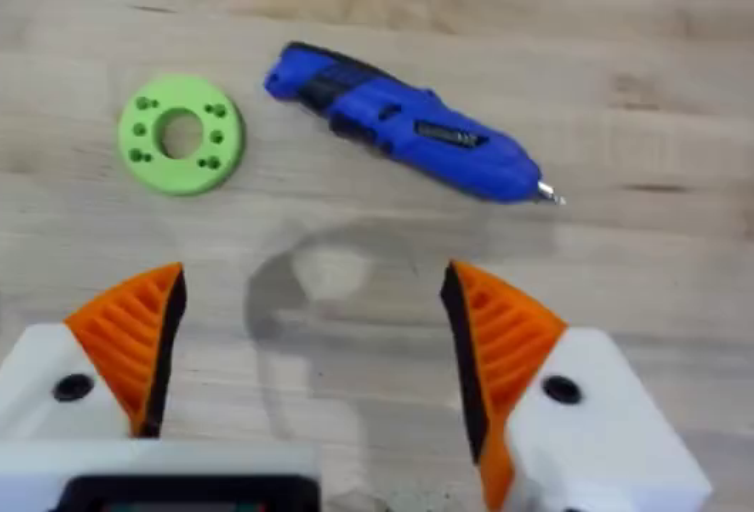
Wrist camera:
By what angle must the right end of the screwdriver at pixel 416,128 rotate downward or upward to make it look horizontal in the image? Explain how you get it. Ends: right 564,203; left 275,56
Result: turn it 27 deg upward
